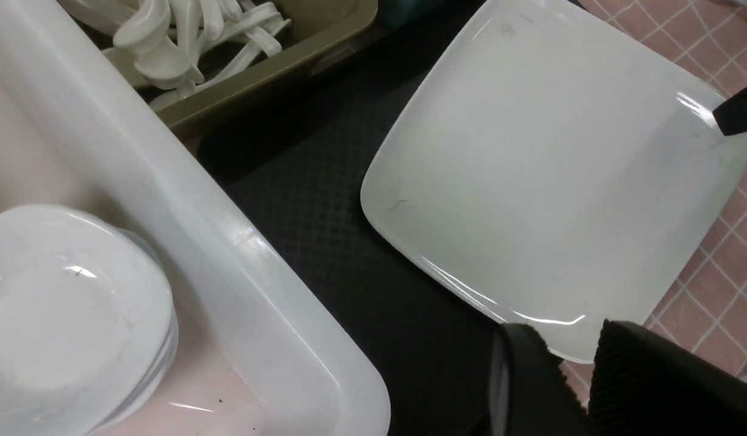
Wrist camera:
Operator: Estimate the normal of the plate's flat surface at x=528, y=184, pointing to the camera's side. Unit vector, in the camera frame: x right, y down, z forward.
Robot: (0.22, -0.36, -0.90)
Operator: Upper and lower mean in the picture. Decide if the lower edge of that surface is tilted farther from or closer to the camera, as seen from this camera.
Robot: closer
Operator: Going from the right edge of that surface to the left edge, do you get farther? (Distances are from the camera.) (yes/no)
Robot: no
